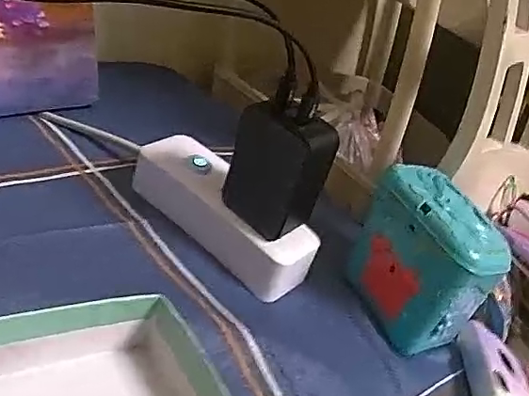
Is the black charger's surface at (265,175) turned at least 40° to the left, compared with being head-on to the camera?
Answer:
No
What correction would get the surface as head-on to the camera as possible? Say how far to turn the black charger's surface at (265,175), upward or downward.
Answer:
Turn it 20° up
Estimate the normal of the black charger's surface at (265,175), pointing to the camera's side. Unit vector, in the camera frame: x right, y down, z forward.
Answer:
[-0.51, 0.32, -0.80]
